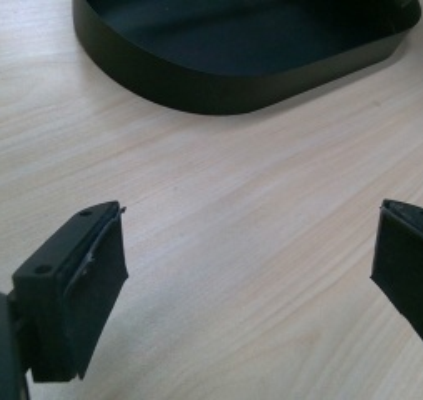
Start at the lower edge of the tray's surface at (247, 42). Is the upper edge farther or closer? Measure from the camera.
farther

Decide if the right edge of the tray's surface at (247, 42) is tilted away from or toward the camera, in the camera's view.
away

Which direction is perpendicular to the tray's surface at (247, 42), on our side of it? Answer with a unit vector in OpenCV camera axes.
[0.28, -0.48, -0.83]

